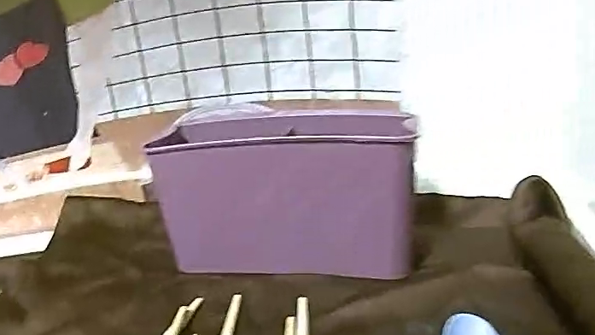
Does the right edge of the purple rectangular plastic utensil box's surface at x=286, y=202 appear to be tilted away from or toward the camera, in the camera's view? Toward.
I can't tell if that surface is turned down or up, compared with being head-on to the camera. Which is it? Down.
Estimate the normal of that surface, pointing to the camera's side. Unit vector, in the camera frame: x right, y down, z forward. x=-0.19, y=0.30, z=-0.93
